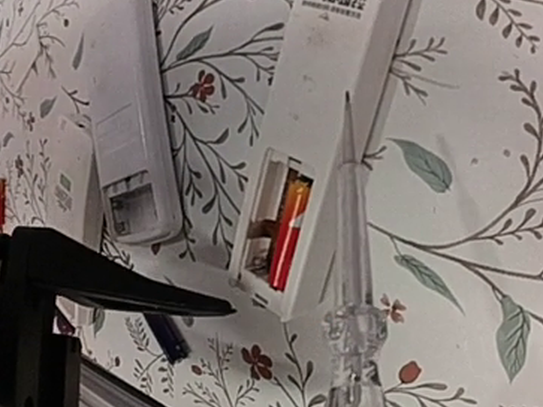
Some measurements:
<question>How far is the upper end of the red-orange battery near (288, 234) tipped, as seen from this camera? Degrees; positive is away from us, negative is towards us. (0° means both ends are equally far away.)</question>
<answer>-21</answer>
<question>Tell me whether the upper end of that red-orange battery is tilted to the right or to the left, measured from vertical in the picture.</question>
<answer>Right.</answer>
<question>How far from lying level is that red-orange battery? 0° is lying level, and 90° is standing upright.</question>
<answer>0°.</answer>
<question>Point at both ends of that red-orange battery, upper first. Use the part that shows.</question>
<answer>(301, 178) and (275, 289)</answer>
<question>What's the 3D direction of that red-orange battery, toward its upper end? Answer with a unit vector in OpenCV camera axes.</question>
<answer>x=0.21, y=-0.93, z=-0.31</answer>
